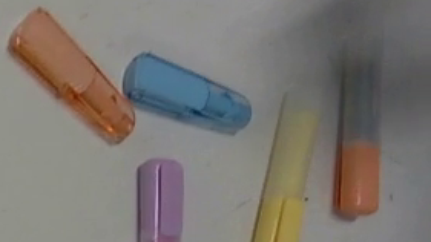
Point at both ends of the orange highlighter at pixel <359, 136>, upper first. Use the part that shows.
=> <361, 49> and <357, 218>
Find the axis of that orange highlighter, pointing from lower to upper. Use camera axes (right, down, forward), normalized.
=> x=-0.01, y=-0.92, z=0.40
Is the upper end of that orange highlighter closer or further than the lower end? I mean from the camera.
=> further
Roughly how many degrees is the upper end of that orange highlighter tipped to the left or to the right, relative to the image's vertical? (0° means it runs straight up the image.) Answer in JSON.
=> {"direction": "right", "degrees": 2}
